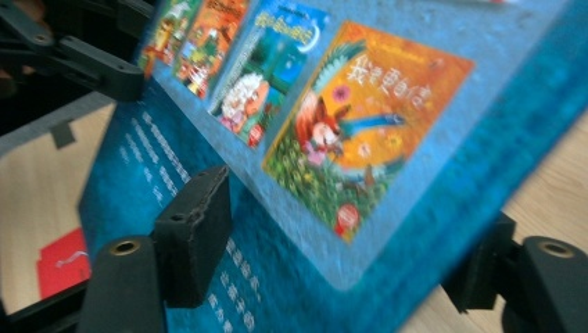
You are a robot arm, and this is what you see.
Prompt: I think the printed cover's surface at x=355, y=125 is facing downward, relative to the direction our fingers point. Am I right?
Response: No

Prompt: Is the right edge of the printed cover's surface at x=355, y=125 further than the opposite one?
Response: No

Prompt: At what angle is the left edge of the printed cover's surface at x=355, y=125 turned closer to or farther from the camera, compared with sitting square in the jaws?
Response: 35 degrees farther

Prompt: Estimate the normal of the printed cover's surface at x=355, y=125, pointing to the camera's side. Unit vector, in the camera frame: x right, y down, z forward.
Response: x=-0.56, y=-0.20, z=-0.81

